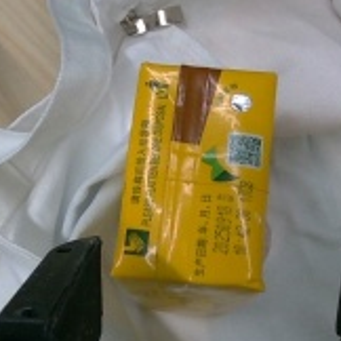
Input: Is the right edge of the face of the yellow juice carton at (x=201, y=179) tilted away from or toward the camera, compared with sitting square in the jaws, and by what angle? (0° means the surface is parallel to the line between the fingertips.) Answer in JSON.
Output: {"direction": "toward", "degrees": 1}
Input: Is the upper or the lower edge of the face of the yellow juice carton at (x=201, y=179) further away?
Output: upper
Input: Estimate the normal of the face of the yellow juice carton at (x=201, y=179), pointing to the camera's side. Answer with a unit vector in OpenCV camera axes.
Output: (-0.02, -0.34, -0.94)
